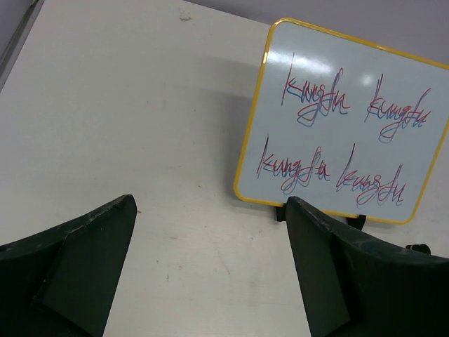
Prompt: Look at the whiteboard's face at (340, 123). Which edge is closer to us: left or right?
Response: left

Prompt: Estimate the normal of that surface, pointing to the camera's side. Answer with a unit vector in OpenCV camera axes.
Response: (0.17, 0.24, -0.96)

